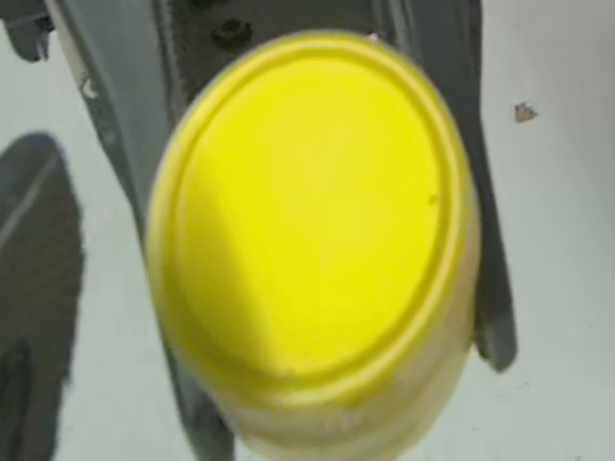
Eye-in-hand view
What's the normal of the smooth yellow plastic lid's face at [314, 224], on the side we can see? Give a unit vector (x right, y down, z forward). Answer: [-0.04, -0.15, -0.99]
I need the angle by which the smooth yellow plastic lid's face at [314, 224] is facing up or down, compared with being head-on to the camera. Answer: 9° up
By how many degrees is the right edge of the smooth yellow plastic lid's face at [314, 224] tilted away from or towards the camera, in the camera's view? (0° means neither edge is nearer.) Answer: 2° towards the camera
